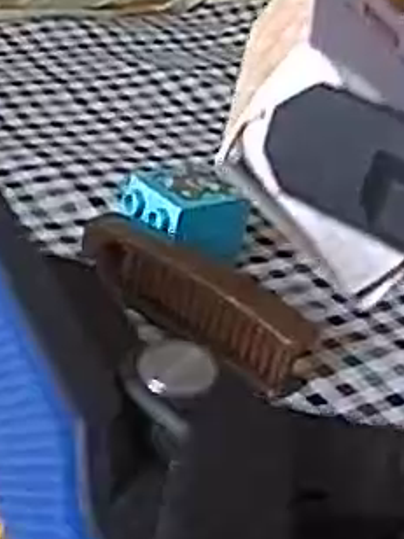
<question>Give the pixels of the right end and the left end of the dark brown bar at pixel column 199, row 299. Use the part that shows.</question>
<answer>column 313, row 366 and column 84, row 230</answer>
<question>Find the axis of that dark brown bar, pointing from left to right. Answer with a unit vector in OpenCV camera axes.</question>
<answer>x=0.76, y=0.44, z=-0.48</answer>
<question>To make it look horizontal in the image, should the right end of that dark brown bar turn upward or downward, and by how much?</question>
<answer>Turn it 31° up.</answer>
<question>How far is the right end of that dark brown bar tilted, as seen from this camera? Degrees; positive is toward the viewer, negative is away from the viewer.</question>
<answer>29</answer>
